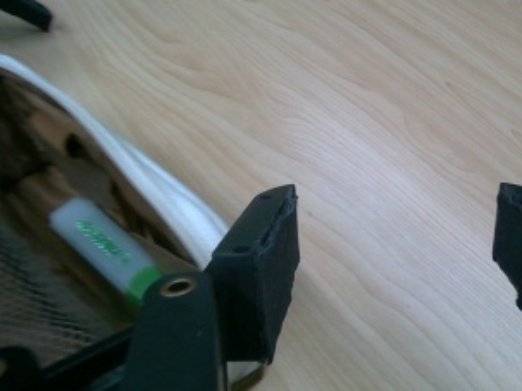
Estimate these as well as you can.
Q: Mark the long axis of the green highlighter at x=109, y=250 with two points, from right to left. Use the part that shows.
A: x=153, y=291 and x=61, y=206
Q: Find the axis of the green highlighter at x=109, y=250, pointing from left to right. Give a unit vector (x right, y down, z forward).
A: (0.70, 0.52, -0.49)
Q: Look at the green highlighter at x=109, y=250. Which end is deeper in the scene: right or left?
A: The left end.
